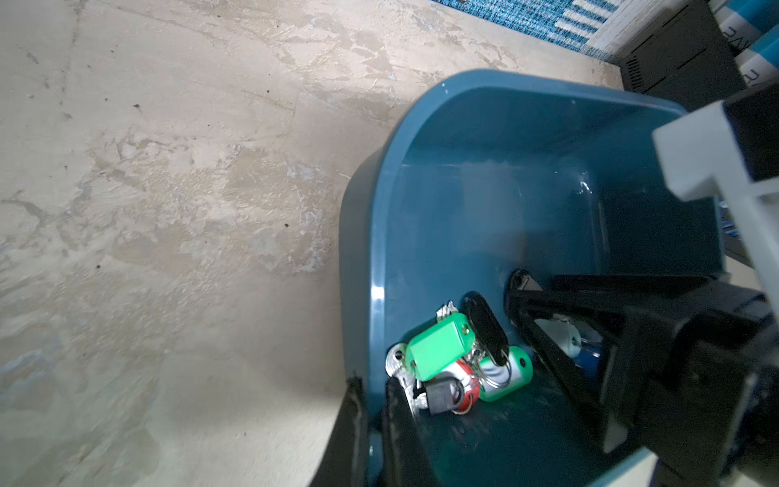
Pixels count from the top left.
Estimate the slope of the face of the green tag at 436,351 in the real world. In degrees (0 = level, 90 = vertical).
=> 9 degrees.
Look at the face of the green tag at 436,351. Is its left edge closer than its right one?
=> Yep.
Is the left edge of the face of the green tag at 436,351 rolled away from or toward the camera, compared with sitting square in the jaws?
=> Toward.
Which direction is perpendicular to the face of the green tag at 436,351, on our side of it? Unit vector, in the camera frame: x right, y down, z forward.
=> (0.36, -0.18, -0.91)
